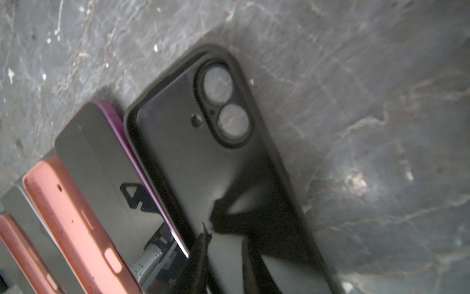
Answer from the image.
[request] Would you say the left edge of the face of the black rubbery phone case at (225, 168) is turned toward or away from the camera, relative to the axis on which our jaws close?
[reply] Away.
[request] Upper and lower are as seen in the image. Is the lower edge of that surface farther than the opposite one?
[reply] Yes.
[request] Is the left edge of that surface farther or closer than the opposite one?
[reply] Farther.
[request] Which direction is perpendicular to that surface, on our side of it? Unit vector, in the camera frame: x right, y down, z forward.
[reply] (-0.29, 0.26, -0.92)
